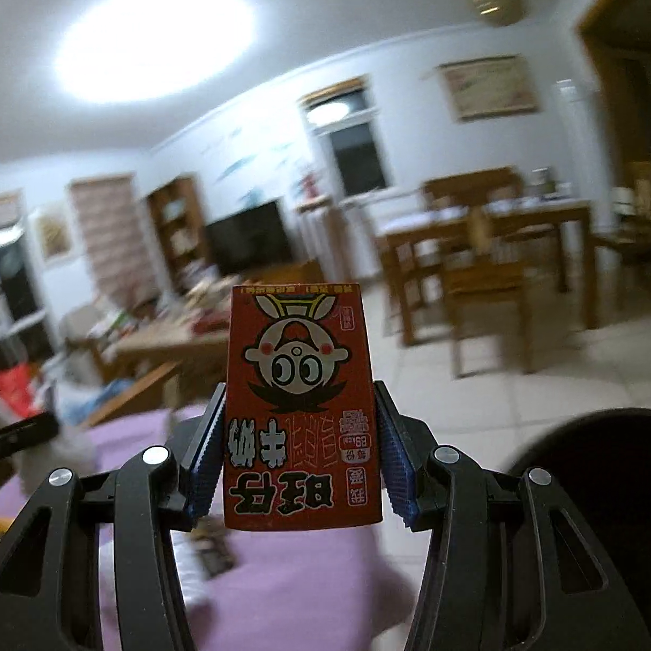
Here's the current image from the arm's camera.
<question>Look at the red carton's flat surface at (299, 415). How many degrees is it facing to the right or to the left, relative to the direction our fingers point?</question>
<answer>To the right by 2°.</answer>
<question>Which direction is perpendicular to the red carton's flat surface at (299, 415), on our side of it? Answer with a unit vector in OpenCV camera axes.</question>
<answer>(0.11, -0.37, -0.92)</answer>
